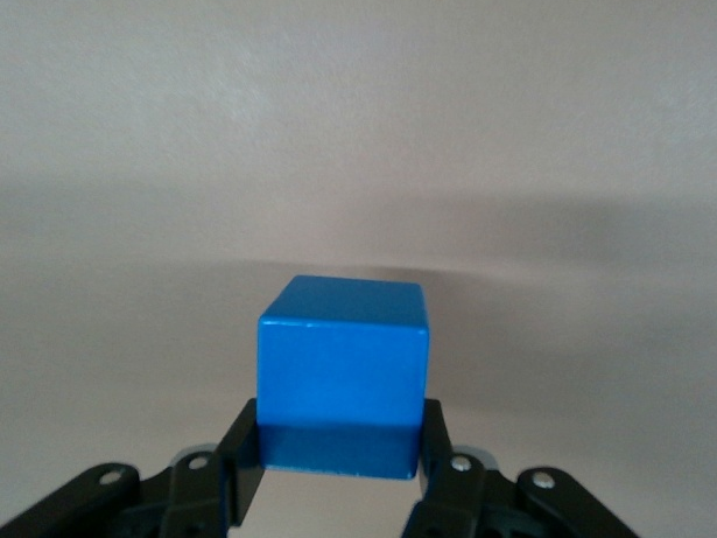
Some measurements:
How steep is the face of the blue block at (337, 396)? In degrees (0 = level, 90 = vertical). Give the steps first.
Normal (right, down, forward): (-0.09, 0.14, -0.99)
Up: (-0.11, 0.25, -0.96)
Result: 6 degrees
